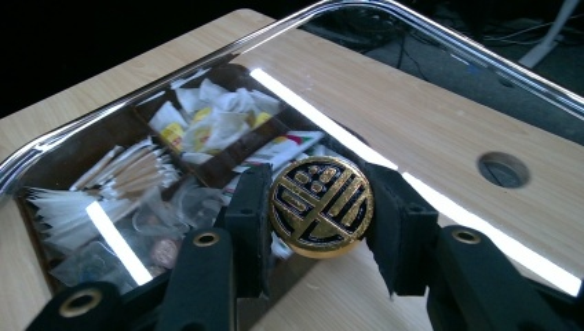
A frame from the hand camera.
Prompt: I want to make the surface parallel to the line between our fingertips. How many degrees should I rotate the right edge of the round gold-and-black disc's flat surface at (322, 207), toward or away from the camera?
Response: turn it 5° away from the camera

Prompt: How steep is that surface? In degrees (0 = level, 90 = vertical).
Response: 10°

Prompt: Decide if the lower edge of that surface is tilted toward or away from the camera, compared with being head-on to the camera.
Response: toward

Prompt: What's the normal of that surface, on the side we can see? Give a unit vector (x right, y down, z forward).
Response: x=-0.08, y=-0.49, z=-0.87

